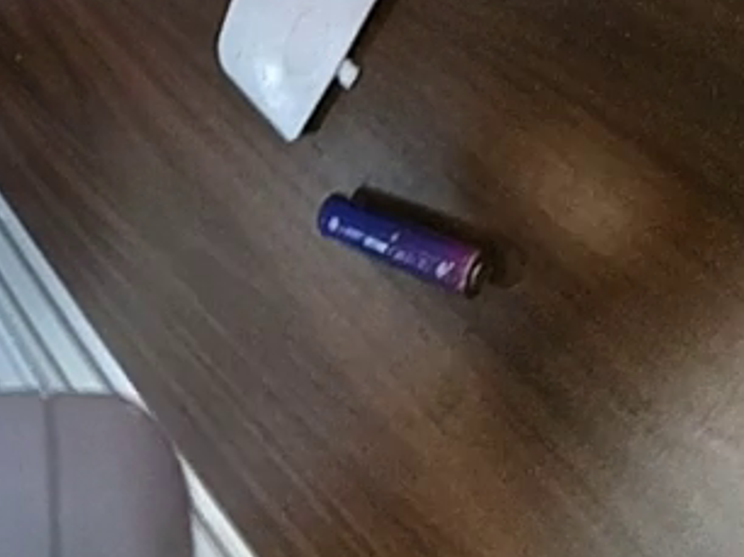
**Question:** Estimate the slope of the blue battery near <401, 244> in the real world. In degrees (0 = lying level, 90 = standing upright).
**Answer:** 2°.

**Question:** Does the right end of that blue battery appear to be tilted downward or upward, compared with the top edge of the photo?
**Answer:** Down.

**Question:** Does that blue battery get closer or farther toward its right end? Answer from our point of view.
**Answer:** Closer.

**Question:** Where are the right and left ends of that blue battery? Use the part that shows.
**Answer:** <484, 278> and <319, 211>

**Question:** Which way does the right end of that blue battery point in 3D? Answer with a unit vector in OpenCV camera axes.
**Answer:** [0.76, 0.34, -0.55]

